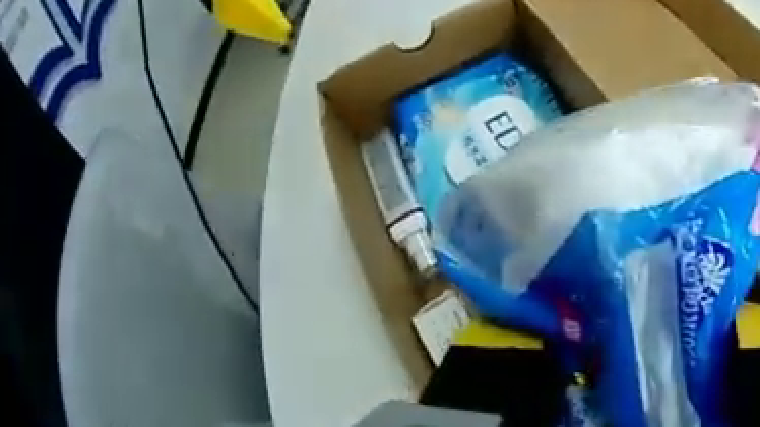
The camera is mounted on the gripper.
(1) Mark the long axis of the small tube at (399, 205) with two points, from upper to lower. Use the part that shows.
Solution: (372, 135) and (430, 274)
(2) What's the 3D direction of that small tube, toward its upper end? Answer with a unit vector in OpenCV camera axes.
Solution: x=-0.32, y=-0.82, z=0.47
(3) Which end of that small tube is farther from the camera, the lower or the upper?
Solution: the upper end
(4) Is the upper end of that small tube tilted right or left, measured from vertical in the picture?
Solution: left
